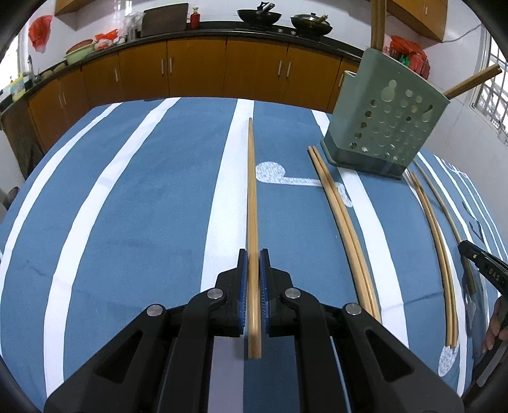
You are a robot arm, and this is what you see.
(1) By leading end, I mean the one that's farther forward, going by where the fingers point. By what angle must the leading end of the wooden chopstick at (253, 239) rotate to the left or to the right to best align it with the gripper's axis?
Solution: turn it 1 degree right
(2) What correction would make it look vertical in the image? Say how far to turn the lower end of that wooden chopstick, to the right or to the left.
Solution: turn it 1 degree left
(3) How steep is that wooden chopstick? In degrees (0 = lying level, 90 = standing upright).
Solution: 3 degrees
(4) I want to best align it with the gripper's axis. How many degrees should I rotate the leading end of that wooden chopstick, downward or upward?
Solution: turn it 34 degrees down
